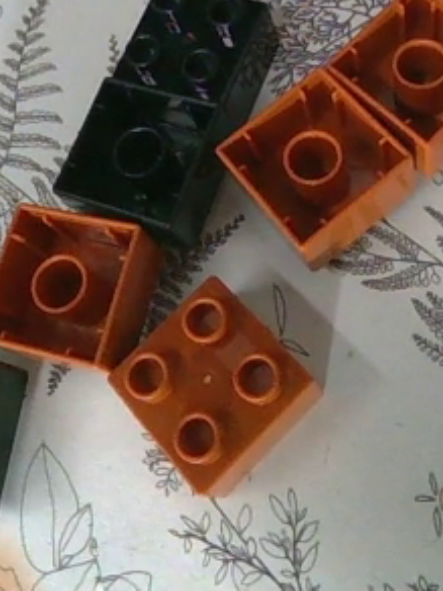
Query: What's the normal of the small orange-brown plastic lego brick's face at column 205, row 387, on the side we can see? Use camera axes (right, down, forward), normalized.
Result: x=-0.22, y=-0.23, z=-0.95
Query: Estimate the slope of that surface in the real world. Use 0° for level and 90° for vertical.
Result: 1 deg.
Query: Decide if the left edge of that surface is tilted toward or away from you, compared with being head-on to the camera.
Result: Away from me.
